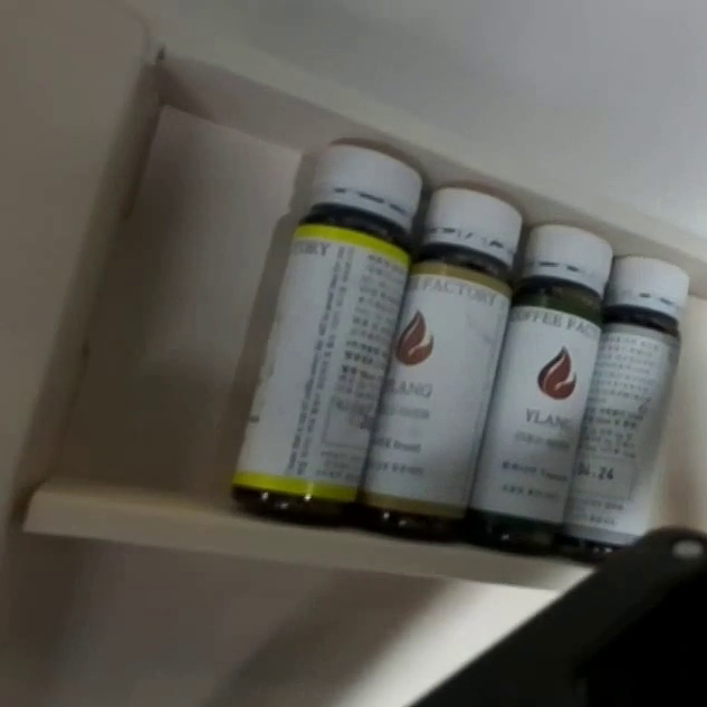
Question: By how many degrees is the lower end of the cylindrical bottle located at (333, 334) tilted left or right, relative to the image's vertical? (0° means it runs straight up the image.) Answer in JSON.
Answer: {"direction": "left", "degrees": 13}

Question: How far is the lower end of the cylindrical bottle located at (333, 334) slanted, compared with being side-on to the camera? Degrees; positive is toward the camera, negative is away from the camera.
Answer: 15

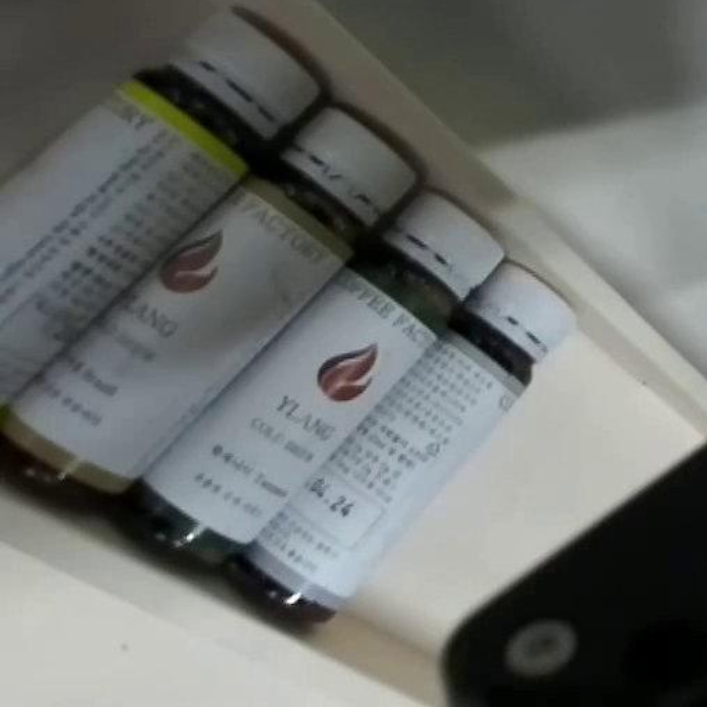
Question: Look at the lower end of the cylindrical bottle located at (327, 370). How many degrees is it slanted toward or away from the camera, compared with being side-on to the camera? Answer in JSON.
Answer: {"direction": "toward", "degrees": 2}

